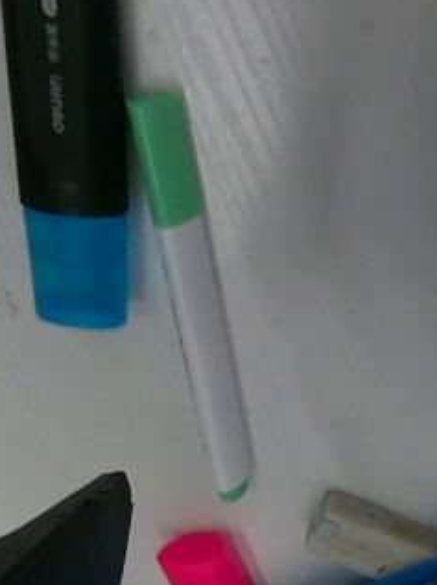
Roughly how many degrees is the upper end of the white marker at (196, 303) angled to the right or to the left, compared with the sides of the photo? 11° left
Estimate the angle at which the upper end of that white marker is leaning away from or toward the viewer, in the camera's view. 28° toward
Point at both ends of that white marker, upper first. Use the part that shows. (154, 92) and (236, 500)
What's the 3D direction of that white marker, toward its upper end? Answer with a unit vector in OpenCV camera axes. x=-0.16, y=-0.89, z=-0.43
